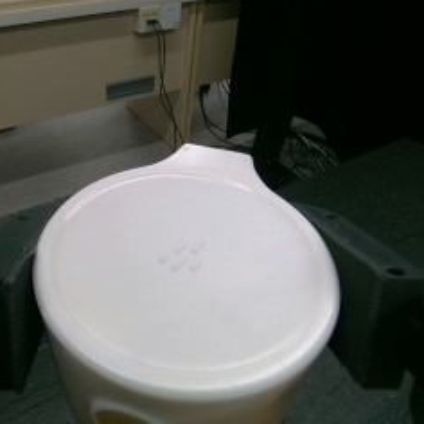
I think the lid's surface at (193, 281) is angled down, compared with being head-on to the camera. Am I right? No.
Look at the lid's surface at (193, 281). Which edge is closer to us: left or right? Left.
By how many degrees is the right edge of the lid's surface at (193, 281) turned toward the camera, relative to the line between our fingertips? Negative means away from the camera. -1
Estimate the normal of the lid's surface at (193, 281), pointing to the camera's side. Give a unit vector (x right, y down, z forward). (0.17, -0.71, -0.69)
